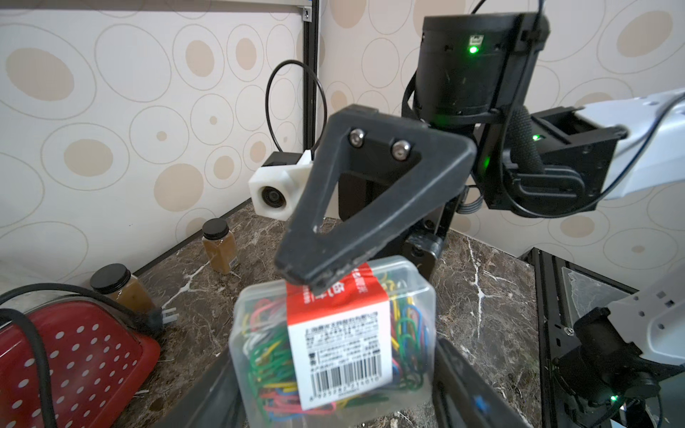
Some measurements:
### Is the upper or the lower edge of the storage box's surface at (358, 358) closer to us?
The upper edge.

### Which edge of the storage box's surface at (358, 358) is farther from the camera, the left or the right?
The right edge.

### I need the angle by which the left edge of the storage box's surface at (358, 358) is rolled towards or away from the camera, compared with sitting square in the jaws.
Towards the camera by 13 degrees.

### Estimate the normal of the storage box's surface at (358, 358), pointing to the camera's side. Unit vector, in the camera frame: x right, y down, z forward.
x=0.24, y=0.21, z=-0.95

